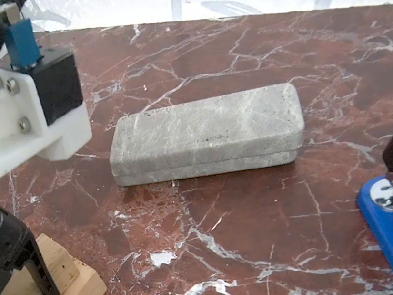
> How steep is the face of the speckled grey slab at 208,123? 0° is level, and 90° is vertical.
1 deg
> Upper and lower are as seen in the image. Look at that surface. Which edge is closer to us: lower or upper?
the lower edge
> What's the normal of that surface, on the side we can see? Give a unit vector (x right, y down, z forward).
(-0.13, -0.78, -0.62)
